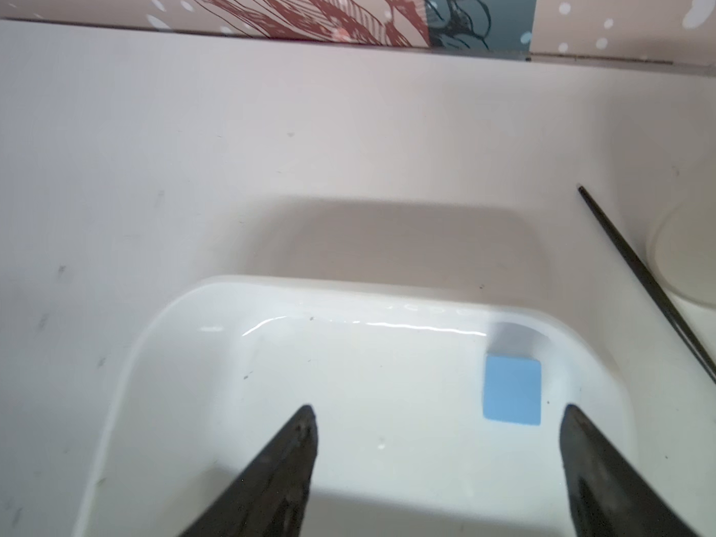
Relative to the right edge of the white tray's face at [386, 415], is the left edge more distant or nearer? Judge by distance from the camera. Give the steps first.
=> Normal (right, down, forward): (-0.33, -0.15, -0.93)
Result: More distant
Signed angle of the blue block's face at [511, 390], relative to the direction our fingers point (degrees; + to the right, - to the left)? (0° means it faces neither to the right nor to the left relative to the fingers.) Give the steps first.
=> Normal (right, down, forward): (-0.35, -0.10, -0.93)
Fingers: (0.21, -0.54, 0.82)
Result: -9
